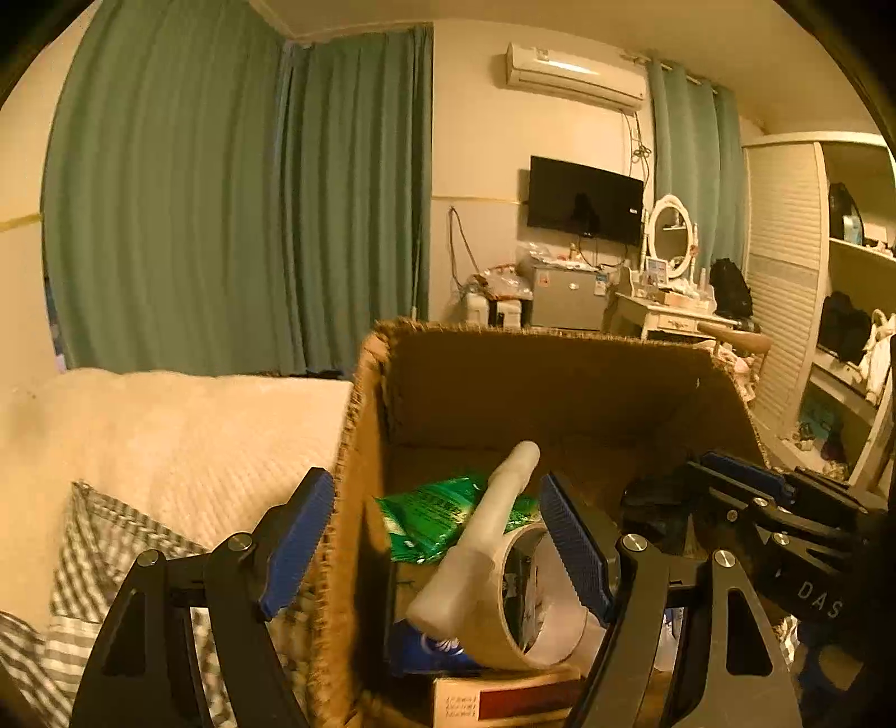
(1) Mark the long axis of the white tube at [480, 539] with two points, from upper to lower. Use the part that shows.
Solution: [527, 440] and [426, 634]
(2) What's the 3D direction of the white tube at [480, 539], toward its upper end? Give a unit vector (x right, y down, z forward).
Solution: x=0.42, y=-0.37, z=0.83
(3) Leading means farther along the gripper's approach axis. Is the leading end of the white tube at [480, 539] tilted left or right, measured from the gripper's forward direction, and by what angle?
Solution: right by 28 deg
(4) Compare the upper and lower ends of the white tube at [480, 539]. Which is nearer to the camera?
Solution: lower
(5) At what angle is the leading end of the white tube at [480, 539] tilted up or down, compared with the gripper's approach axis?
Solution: up by 13 deg
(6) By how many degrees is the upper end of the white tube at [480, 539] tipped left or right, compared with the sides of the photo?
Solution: right by 27 deg
